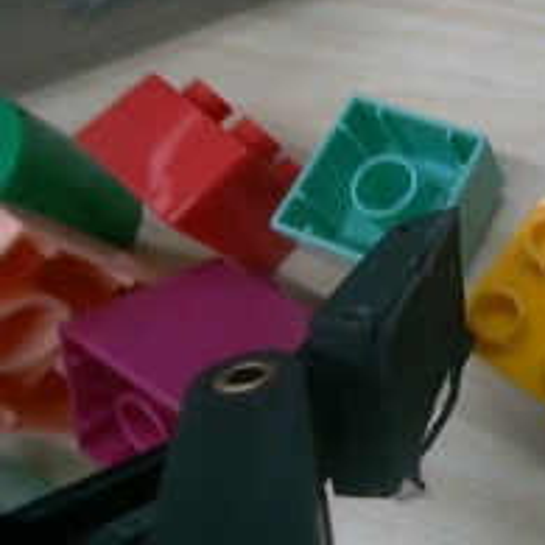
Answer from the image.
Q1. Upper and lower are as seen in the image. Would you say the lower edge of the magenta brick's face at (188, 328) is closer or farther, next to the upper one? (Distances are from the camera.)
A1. Closer

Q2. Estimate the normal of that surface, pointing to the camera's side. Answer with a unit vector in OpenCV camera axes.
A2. [0.02, -0.80, -0.60]

